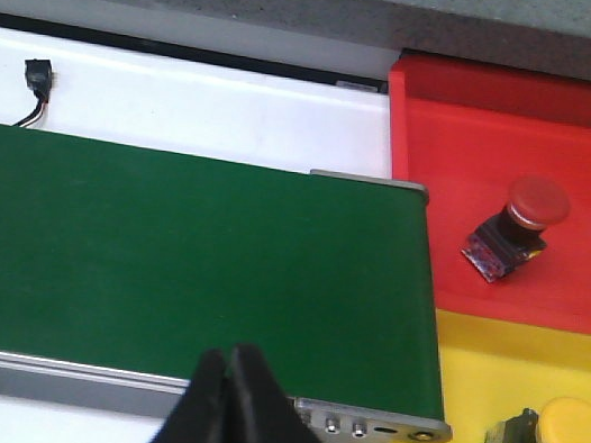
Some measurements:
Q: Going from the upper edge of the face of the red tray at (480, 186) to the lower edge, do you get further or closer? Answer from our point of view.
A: closer
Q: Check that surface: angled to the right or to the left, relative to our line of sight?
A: right
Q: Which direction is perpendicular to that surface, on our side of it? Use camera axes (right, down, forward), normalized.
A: (0.19, -0.58, -0.79)
